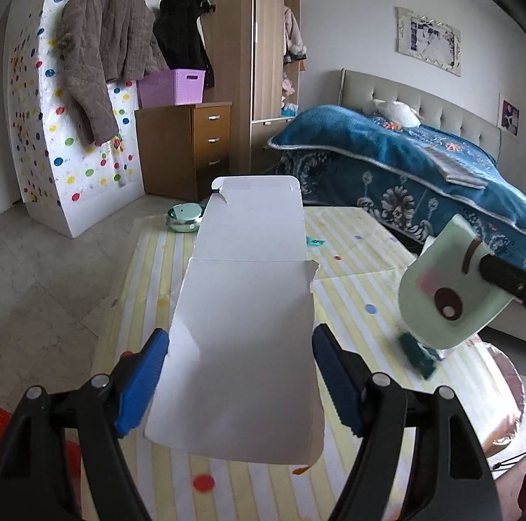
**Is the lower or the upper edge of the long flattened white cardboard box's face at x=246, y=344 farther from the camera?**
upper

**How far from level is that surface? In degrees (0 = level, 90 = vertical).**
14°

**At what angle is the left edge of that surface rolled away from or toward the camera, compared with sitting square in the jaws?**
away by 8°

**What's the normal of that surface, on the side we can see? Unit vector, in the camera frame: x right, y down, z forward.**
x=-0.05, y=-0.65, z=-0.76

